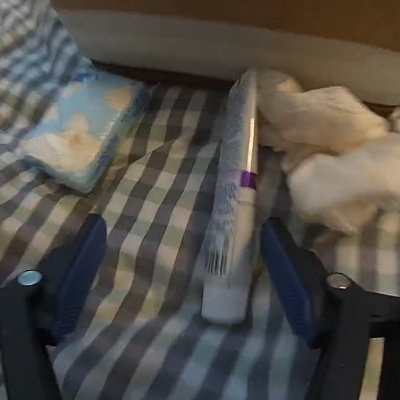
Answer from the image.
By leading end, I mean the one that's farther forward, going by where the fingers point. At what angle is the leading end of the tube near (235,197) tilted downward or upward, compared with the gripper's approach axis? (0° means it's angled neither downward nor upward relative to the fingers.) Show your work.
Ends: upper (242,68); lower (222,324)
Axis, lower to upper (right, down, forward): x=0.09, y=-0.99, z=0.07
Fingers: x=-0.05, y=-0.43, z=0.90
Result: Upward by 61°
